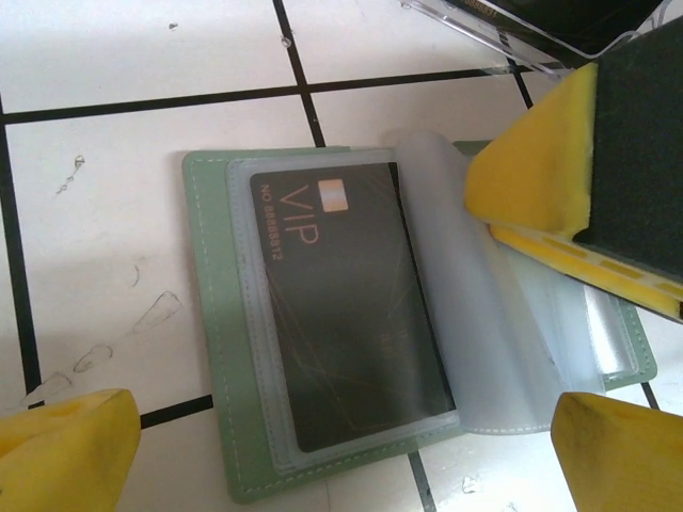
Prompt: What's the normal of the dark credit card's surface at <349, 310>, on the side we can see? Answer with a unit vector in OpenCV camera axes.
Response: (0.27, -0.24, -0.93)

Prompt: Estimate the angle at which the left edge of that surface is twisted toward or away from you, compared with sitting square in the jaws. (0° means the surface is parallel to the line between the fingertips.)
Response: 16 deg toward me

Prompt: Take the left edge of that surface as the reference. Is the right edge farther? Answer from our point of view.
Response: Yes

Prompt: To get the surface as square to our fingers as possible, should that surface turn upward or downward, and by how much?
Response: Turn it 40 deg downward

